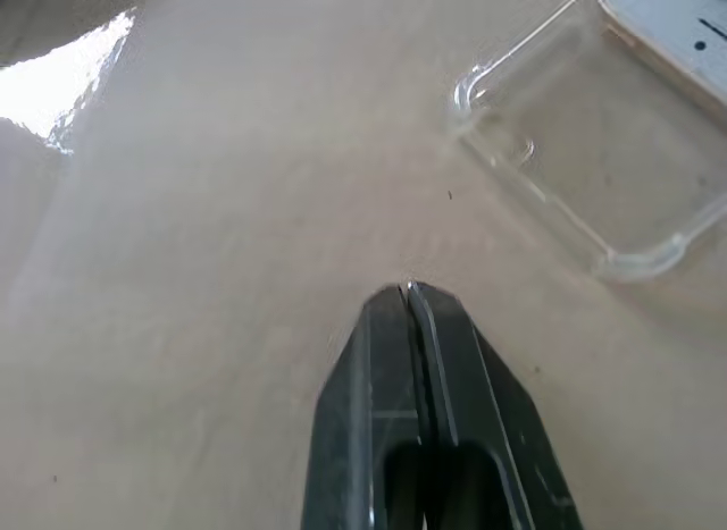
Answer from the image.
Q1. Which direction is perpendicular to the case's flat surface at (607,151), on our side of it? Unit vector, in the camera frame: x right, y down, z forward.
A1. (-0.18, -0.27, -0.95)

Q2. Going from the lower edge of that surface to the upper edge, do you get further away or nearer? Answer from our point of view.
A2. further away

